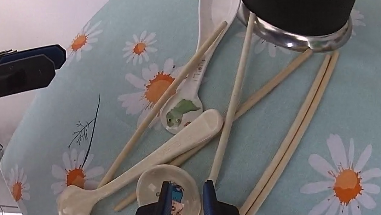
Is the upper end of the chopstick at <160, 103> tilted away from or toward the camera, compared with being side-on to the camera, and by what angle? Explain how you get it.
Ends: upper <226, 22>; lower <99, 188>
Axis, lower to upper (right, down, forward): (0.60, -0.79, 0.14)
Result: away from the camera by 6 degrees
